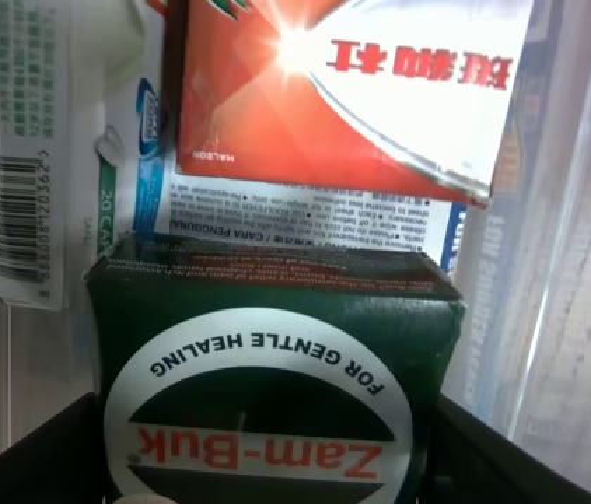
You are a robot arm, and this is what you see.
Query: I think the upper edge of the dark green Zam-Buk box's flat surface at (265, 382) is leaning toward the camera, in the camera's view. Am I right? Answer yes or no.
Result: yes
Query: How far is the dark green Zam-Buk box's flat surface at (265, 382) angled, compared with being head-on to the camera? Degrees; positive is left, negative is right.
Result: 0
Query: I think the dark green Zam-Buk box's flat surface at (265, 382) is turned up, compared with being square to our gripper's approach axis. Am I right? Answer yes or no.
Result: yes
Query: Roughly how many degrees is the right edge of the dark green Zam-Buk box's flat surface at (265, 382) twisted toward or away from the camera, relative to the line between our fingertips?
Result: 2° toward
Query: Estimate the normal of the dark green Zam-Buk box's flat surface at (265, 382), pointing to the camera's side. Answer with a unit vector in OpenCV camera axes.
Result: x=0.06, y=0.26, z=-0.96
